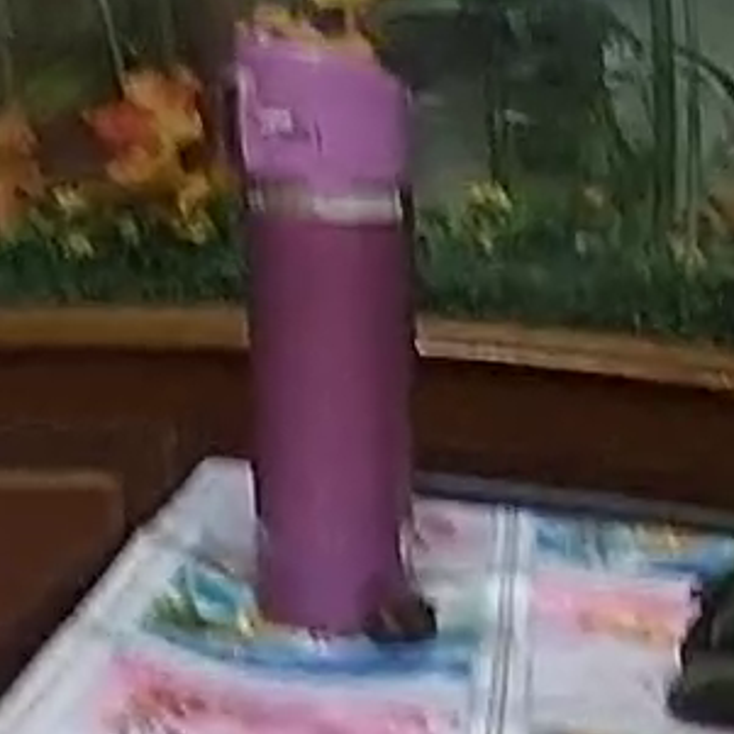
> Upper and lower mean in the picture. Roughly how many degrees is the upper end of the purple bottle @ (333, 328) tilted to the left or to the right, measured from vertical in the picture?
3 degrees left
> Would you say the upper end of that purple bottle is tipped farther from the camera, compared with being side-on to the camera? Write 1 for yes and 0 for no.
0
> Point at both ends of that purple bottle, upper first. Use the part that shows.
(310, 27) and (341, 633)
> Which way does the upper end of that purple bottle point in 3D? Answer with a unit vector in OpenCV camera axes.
(0.00, -0.98, -0.19)
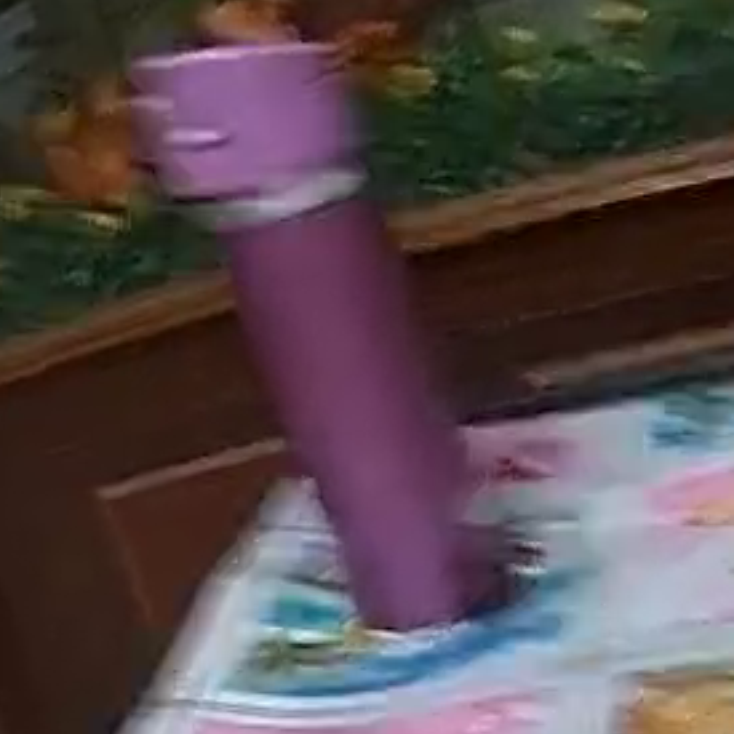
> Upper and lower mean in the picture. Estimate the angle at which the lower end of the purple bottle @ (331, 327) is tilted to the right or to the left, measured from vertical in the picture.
22 degrees right
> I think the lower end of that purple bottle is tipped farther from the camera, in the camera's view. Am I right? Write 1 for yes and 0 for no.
1
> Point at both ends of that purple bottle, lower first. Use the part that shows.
(448, 627) and (209, 31)
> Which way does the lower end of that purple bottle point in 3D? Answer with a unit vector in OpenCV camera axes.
(0.34, 0.90, 0.26)
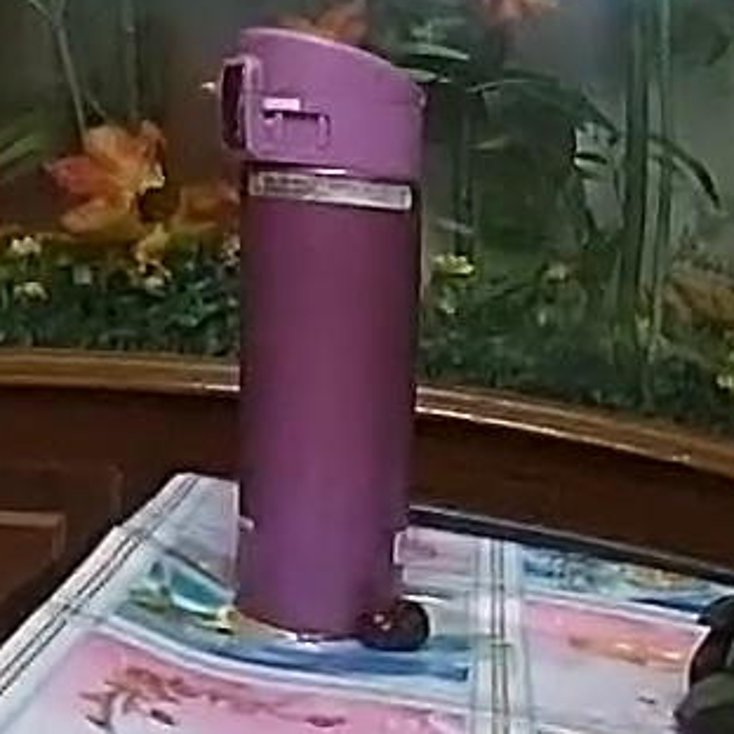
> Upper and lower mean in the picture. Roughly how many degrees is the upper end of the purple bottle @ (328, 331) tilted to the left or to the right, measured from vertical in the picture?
2 degrees right
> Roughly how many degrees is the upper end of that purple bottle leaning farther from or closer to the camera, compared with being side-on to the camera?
6 degrees closer
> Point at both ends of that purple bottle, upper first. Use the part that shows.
(330, 34) and (312, 633)
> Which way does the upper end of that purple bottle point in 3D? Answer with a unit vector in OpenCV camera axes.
(0.09, -0.99, -0.12)
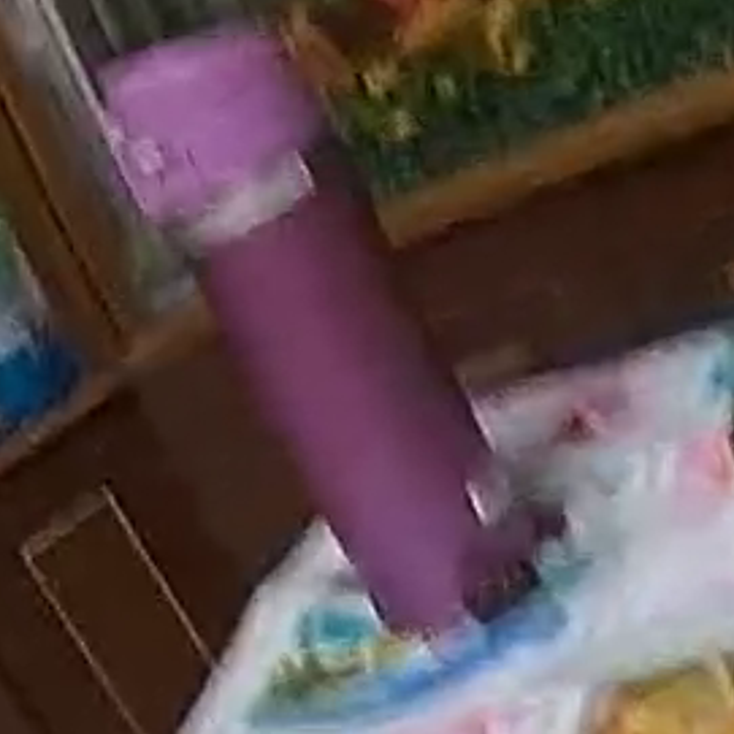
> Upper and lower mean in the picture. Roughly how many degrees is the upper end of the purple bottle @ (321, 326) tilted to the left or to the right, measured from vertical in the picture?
28 degrees left
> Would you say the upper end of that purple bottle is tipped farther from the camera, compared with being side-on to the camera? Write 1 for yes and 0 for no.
0
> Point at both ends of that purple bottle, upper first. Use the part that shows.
(169, 31) and (487, 620)
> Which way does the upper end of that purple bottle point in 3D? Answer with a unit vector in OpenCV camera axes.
(-0.48, -0.84, -0.24)
